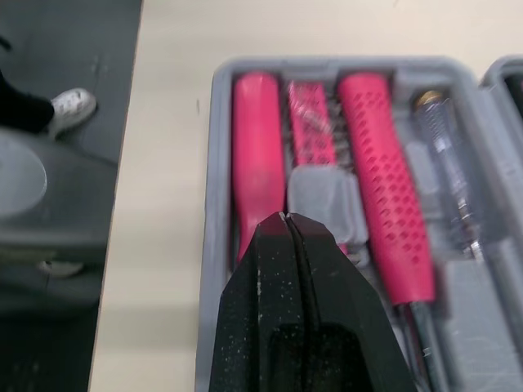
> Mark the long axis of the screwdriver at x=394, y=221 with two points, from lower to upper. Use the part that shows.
x=434, y=391 and x=359, y=72
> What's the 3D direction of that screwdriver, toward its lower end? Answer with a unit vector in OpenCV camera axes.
x=0.06, y=0.91, z=-0.40
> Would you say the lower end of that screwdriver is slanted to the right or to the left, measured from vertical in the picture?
Right
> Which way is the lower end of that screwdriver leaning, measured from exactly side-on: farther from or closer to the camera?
Closer
